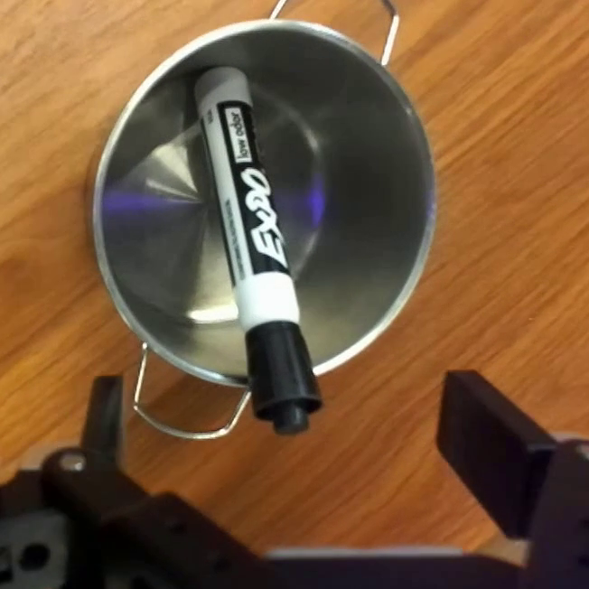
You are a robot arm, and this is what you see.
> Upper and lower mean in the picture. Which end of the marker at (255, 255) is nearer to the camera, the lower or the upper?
the lower end
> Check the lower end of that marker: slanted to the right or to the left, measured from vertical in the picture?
to the right
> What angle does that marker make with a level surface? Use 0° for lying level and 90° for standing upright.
35 deg
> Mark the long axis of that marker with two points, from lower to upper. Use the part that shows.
(292, 434) and (216, 68)
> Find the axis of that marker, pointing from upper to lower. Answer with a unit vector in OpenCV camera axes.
x=0.20, y=0.90, z=-0.40
